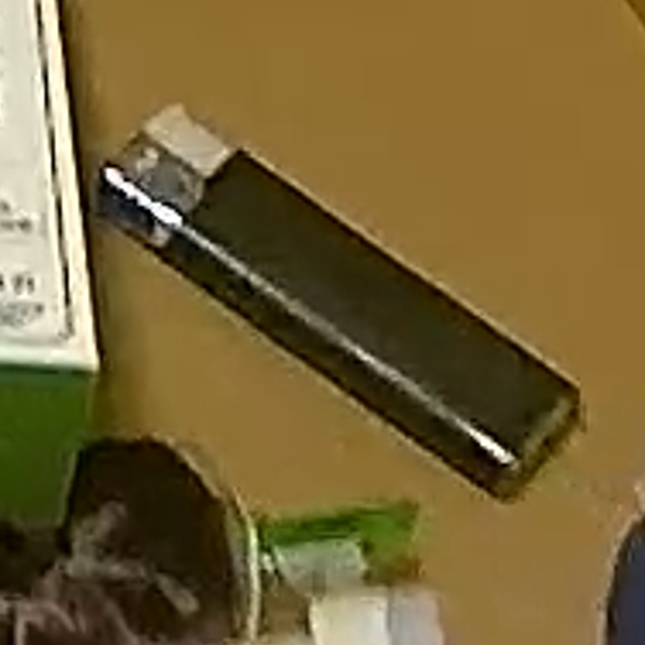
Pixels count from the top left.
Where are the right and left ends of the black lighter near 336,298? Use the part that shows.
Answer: 550,454 and 121,142
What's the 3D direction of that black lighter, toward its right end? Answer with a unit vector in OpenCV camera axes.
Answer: [0.79, 0.58, -0.18]
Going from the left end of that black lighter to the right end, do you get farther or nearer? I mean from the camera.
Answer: Nearer
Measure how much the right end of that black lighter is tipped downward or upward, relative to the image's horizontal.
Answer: Down by 36°
